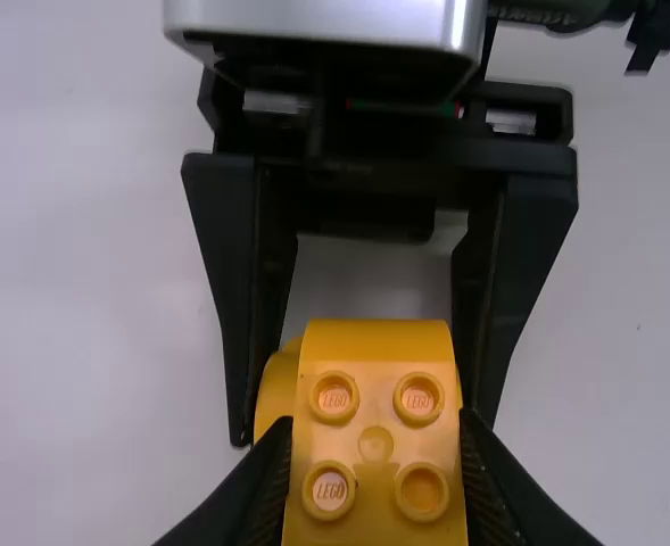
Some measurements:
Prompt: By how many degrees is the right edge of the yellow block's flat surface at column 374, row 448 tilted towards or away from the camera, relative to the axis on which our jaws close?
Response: 0 deg.

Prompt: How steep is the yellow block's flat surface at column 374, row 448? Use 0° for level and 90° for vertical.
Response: 4 deg.

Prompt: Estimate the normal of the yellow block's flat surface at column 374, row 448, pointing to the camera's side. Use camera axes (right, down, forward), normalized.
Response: [-0.08, -0.46, -0.88]

